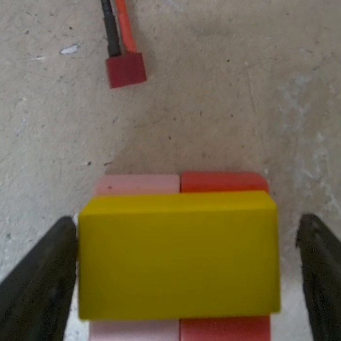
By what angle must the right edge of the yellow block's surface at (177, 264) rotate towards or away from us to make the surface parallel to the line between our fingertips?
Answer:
turn it towards us by 1 degree
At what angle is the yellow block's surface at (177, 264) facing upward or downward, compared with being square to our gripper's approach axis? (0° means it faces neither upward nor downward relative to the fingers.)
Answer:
up by 35 degrees
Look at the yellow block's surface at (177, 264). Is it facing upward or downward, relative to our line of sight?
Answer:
down
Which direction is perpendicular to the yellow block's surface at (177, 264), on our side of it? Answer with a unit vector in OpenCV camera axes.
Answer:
[-0.01, 0.19, -0.98]
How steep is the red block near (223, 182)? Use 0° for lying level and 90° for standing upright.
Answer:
1 degree
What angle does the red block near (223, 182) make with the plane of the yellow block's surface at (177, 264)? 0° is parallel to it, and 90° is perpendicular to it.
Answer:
0 degrees
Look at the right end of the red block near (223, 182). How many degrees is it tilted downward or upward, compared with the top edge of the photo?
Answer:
up by 1 degree
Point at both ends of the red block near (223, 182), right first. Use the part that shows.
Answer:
(268, 181) and (180, 182)
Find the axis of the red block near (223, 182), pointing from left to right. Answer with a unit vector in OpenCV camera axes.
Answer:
[1.00, 0.00, -0.01]
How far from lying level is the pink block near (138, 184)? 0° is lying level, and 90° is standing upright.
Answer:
1 degree
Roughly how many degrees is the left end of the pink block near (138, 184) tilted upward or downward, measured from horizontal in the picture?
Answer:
down by 2 degrees
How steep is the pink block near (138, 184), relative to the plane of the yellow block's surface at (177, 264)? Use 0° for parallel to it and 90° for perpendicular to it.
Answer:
1 degree
